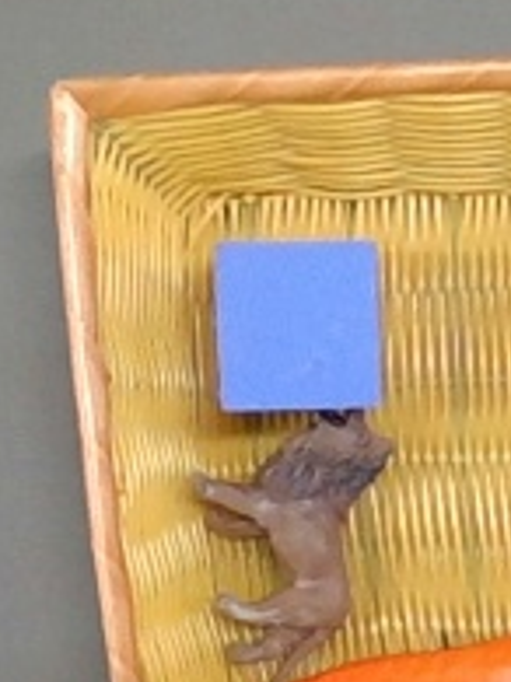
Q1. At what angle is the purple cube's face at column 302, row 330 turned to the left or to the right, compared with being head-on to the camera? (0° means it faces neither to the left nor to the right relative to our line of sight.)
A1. Left by 5 degrees

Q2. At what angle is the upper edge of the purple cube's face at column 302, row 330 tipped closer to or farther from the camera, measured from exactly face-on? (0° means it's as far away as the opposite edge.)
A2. Farther by 5 degrees

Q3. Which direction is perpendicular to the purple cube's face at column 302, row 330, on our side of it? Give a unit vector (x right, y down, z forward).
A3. (-0.12, -0.07, -0.99)

